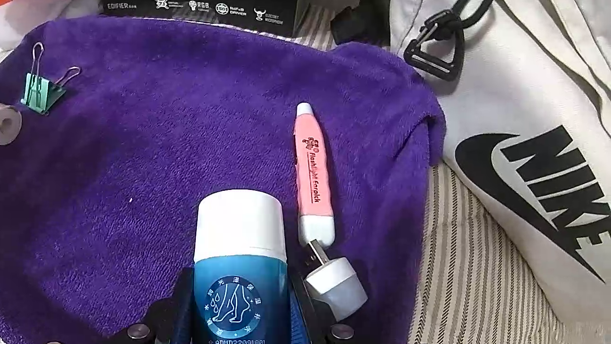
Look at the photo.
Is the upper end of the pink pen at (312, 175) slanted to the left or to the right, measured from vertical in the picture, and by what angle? 5 deg left
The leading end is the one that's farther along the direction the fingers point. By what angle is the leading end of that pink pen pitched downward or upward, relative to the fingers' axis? 48 deg up
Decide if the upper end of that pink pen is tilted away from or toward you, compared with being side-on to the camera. away
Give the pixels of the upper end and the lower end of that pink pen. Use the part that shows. (304, 102) and (316, 248)
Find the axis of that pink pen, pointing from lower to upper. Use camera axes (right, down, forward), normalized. [-0.06, -0.84, 0.54]
